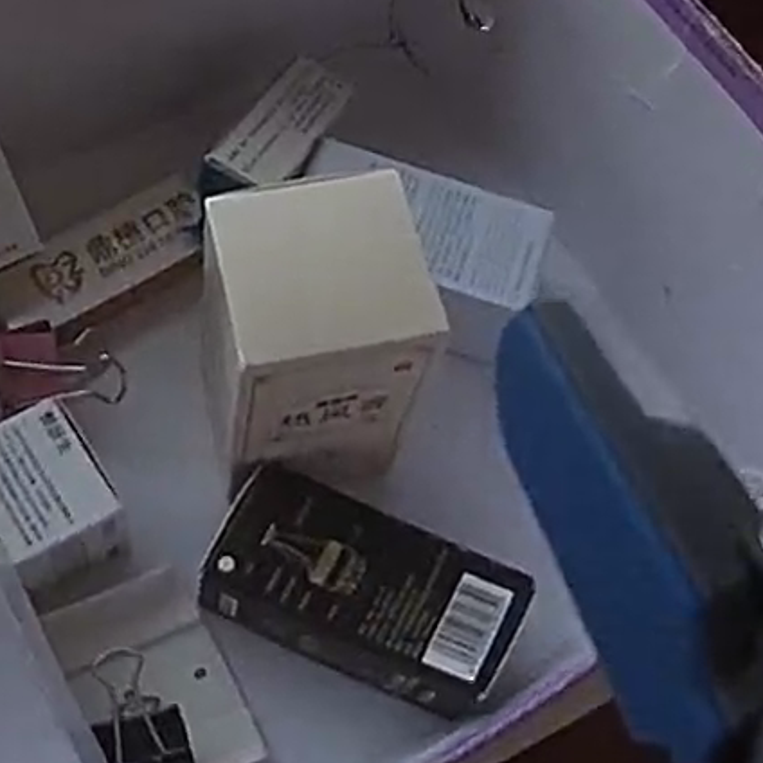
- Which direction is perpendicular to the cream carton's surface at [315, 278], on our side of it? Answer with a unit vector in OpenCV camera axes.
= (0.15, -0.38, -0.91)
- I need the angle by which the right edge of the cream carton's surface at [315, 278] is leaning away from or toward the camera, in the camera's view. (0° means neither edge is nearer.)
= 6 degrees away
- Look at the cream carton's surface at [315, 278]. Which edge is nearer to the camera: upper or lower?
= lower
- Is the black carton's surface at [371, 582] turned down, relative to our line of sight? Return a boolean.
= false
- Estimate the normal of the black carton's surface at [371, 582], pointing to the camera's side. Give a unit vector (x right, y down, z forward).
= (0.14, -0.42, -0.90)
